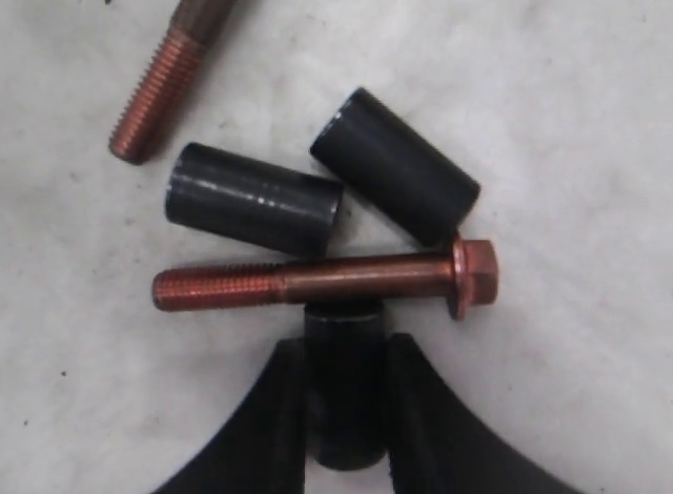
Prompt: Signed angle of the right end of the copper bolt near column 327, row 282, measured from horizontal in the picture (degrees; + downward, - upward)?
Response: -3

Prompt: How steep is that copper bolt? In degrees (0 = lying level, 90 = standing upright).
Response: 3 degrees

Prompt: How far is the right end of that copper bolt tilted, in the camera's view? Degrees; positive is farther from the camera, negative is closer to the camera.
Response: -6

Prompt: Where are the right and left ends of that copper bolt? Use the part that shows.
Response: column 498, row 272 and column 152, row 292

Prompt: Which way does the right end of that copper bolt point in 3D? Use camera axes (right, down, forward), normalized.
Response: x=1.00, y=-0.06, z=-0.08

